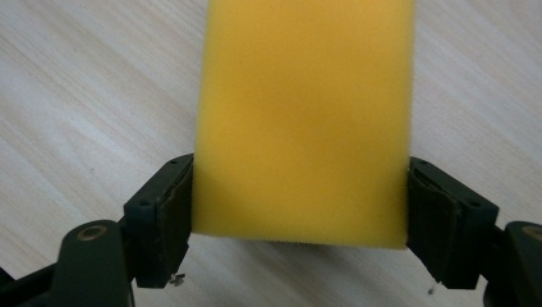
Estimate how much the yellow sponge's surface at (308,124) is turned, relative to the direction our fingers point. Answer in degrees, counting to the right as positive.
-3
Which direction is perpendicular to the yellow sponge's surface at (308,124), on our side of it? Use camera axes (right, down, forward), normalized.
(-0.05, -0.05, -1.00)
